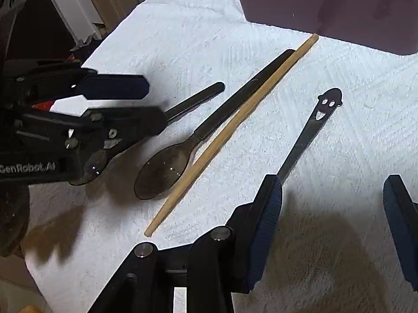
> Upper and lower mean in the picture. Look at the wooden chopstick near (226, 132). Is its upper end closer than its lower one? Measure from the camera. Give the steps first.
Ends: upper (317, 35); lower (145, 235)
Axis, lower to upper (right, down, forward): x=0.65, y=-0.76, z=0.10
Result: no
